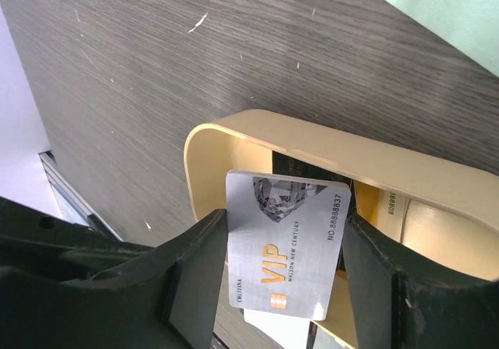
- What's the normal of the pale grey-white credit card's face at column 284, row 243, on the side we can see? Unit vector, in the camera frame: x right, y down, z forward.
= (-0.23, 0.45, -0.86)
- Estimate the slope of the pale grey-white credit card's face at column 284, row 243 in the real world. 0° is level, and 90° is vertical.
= 32°.
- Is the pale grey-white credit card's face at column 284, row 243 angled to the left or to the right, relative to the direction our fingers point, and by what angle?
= To the left by 7°.
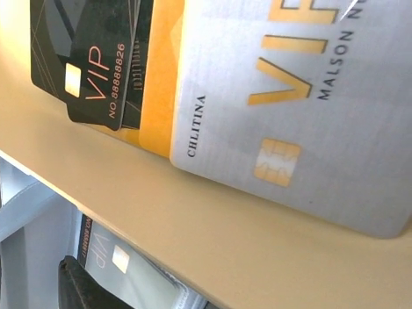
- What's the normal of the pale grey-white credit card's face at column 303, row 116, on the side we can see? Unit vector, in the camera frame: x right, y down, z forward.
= (-0.48, 0.34, -0.81)
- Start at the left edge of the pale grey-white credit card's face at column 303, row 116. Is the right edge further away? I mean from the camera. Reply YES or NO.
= NO
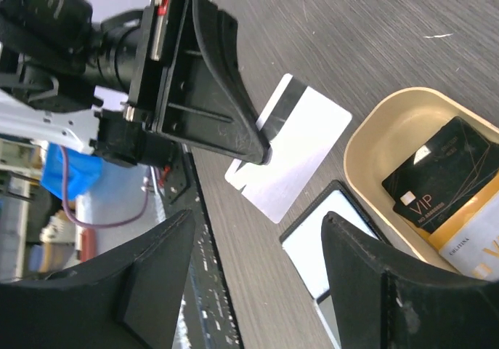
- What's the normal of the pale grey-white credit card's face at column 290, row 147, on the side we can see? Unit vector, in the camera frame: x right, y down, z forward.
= (-0.51, 0.00, -0.86)
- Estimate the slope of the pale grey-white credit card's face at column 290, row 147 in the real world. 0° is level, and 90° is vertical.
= 21°.
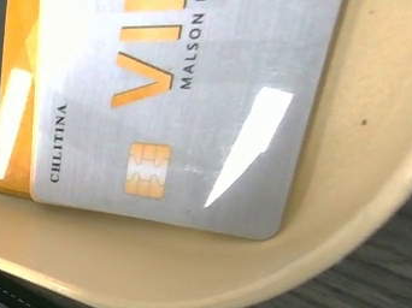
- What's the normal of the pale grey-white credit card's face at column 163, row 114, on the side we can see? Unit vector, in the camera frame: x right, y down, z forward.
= (-0.32, 0.10, -0.94)
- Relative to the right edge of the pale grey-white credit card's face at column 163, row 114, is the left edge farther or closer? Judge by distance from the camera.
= Farther.
